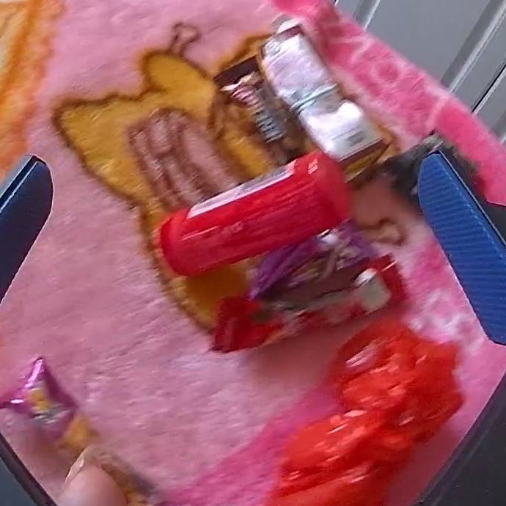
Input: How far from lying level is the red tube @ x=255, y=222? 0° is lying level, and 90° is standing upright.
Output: 49°.
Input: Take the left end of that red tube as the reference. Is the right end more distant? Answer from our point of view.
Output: Nope.
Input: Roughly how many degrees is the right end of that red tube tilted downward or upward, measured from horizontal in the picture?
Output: Up by 21°.
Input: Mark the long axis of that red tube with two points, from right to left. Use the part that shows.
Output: x=348, y=183 and x=161, y=255
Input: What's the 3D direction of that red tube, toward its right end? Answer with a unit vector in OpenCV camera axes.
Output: x=0.84, y=-0.30, z=-0.46
